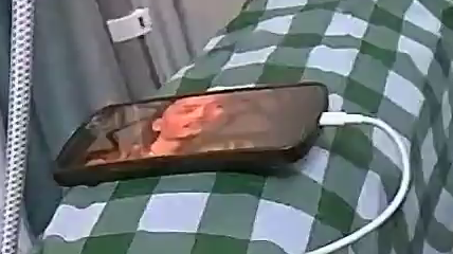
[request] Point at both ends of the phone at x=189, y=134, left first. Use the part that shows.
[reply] x=53, y=152 and x=328, y=122
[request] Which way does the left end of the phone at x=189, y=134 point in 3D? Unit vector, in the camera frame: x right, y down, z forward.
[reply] [-0.94, 0.05, 0.33]
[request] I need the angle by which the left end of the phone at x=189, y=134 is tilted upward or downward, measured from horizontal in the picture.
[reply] 6° downward.
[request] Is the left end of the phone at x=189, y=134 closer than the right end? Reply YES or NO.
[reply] NO
